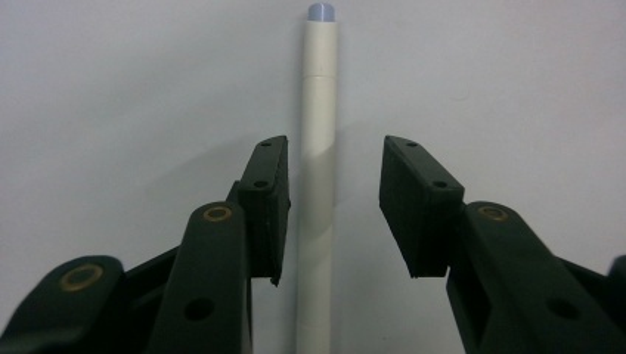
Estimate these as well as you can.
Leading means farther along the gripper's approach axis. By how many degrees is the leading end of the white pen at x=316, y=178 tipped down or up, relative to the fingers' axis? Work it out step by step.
Ends: upper x=321, y=3; lower x=312, y=353
Axis, lower to upper (right, down, forward): x=0.02, y=-1.00, z=0.01
Fingers: x=0.00, y=-0.30, z=0.95
Result: 72° up.
